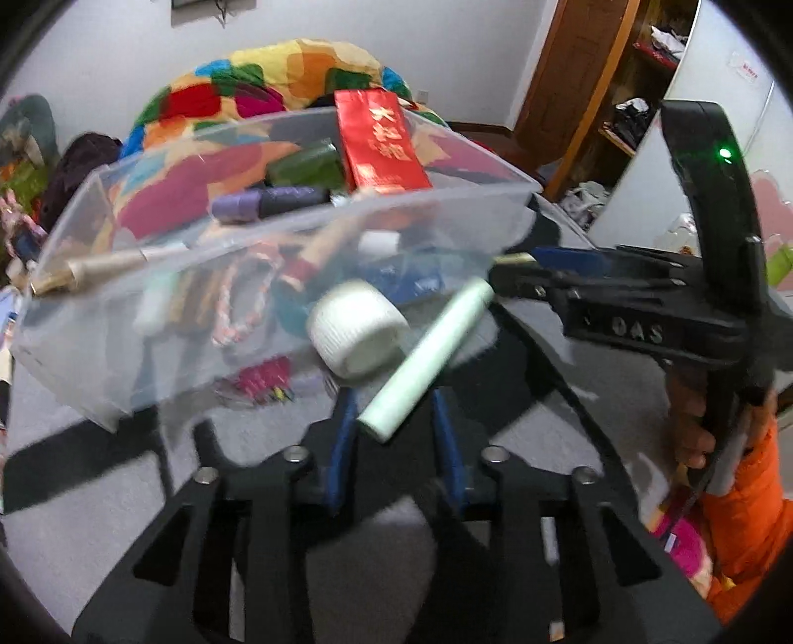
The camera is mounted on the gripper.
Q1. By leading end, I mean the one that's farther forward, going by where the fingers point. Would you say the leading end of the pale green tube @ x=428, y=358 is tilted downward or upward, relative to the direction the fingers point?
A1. Upward

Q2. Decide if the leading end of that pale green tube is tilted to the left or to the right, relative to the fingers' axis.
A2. To the right

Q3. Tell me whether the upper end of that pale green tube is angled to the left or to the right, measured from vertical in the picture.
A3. To the right

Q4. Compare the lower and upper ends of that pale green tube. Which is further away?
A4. The upper end

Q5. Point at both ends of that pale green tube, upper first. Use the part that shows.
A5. x=484, y=280 and x=369, y=433

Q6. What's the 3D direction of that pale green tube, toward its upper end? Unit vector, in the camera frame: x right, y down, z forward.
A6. (0.56, -0.60, 0.58)

